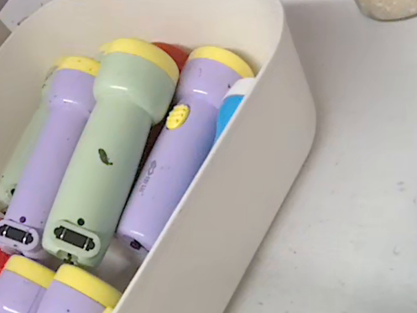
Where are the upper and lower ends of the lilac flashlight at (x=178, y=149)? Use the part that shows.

(x=224, y=47) and (x=134, y=248)

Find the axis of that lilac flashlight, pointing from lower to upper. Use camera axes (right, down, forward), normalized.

[0.38, -0.83, 0.40]

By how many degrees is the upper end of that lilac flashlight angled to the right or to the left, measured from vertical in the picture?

To the right by 24°.

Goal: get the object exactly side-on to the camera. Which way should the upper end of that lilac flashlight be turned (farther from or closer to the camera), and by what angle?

Turn it closer to the camera by 24°.

